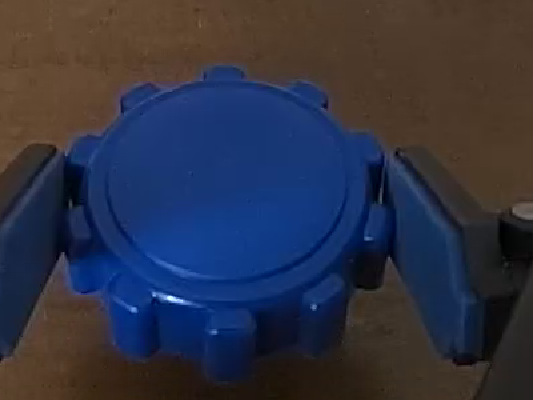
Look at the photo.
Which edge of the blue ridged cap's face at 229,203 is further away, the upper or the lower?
The upper edge.
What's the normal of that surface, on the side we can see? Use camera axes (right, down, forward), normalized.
(0.01, -0.59, -0.81)
